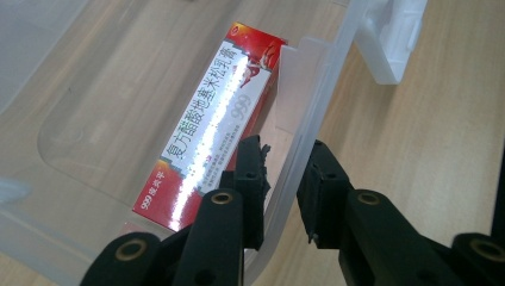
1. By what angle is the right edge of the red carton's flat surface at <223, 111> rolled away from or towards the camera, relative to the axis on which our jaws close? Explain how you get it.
Normal (right, down, forward): (-0.02, -0.21, -0.98)
Line between the fingertips: (1.00, 0.00, 0.00)
Result: 1° towards the camera.
